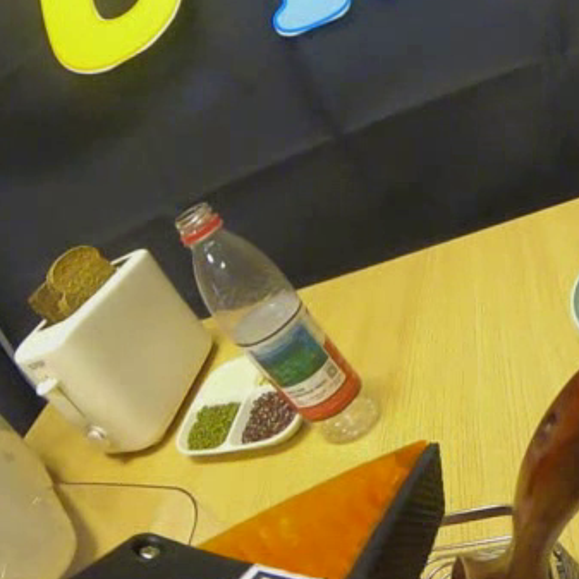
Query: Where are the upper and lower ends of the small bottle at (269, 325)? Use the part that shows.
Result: (186, 210) and (365, 431)
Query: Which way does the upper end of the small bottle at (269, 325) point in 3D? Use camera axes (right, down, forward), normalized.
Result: [-0.55, -0.80, -0.22]
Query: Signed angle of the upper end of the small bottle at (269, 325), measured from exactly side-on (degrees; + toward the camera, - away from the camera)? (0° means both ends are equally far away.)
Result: 16
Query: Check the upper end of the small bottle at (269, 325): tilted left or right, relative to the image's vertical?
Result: Left
